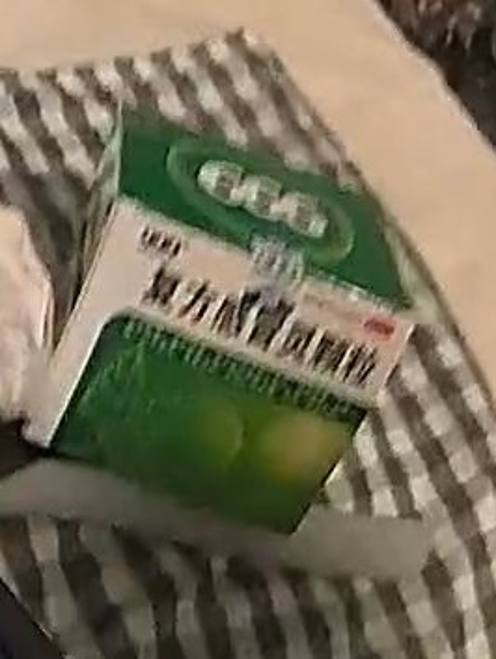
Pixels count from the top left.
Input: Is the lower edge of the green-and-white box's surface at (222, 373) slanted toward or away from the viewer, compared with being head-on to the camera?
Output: away
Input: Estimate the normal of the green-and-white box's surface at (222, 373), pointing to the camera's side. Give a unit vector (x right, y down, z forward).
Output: [0.05, 0.52, -0.85]
